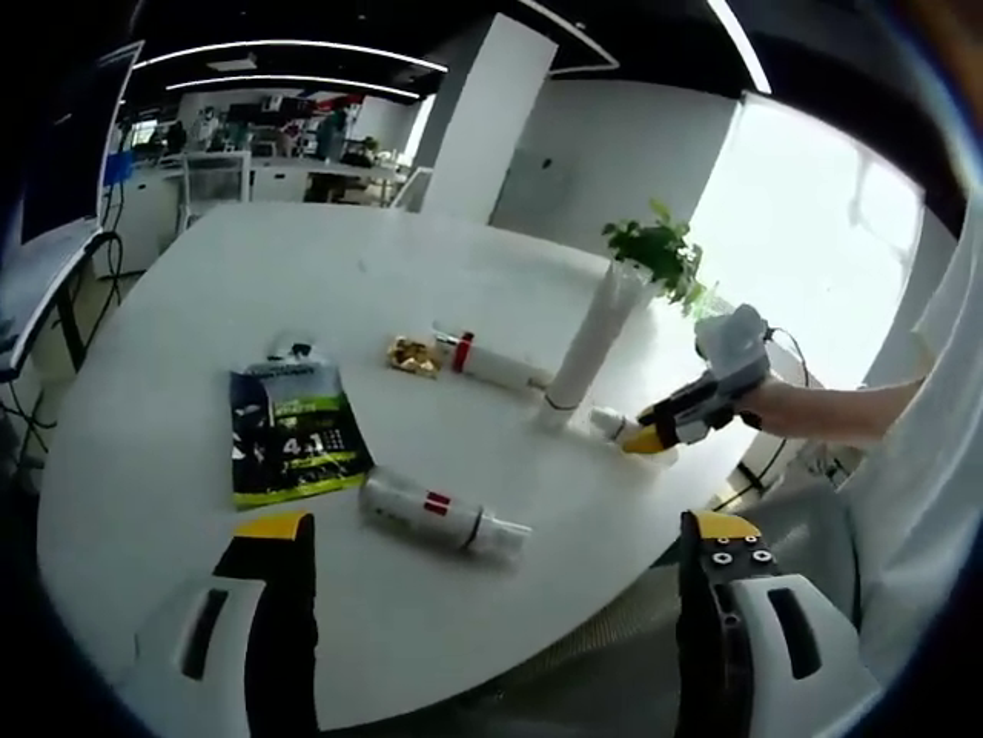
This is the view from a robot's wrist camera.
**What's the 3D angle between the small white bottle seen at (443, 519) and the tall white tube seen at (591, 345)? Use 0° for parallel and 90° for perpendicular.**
90°

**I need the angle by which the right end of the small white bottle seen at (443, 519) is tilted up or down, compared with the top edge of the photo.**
down by 21°

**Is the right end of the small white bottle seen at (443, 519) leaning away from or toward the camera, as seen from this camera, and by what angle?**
away by 2°

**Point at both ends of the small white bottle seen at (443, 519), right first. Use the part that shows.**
(526, 547) and (363, 484)

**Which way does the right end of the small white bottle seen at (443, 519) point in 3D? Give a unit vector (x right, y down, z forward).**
x=0.93, y=0.38, z=0.00

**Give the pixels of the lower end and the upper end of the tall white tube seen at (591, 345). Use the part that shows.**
(546, 427) and (633, 261)

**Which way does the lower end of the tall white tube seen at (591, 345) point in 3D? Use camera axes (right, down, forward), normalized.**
x=-0.31, y=0.80, z=0.51

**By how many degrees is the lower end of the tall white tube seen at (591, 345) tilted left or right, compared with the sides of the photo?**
left by 28°

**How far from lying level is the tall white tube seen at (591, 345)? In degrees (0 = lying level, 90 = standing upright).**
88°

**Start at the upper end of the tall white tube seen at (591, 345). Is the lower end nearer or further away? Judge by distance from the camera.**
further away

